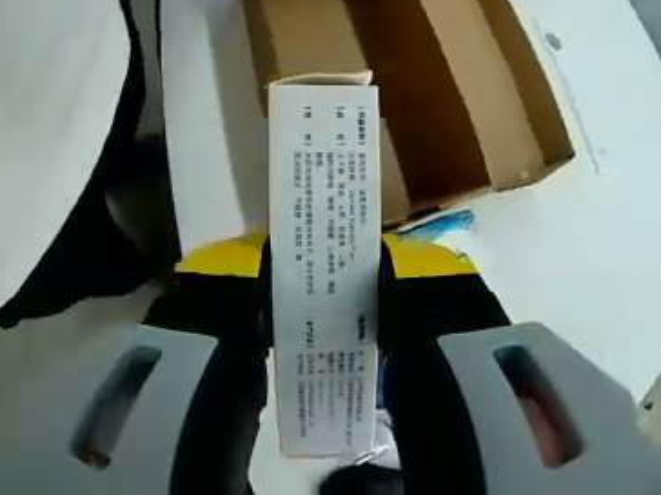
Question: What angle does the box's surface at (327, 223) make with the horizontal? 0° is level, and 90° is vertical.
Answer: 23 deg

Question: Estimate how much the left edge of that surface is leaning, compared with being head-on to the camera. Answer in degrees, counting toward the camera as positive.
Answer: 5

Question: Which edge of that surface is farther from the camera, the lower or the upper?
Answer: Lower

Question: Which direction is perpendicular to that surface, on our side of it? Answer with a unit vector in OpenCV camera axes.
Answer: [0.08, 0.25, -0.96]

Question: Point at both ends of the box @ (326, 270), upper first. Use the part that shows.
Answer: (322, 76) and (328, 456)

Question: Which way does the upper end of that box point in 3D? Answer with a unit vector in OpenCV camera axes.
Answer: [-0.02, -0.96, -0.27]

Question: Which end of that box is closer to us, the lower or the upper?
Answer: Upper

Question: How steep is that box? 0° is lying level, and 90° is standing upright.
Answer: 18 deg

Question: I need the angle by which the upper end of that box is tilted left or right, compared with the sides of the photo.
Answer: 1 deg left

